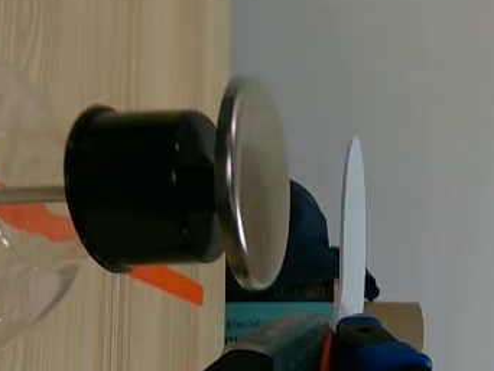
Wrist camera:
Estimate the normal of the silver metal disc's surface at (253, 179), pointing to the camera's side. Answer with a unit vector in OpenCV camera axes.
x=0.94, y=-0.06, z=-0.33
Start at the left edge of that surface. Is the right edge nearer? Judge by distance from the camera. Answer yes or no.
No.
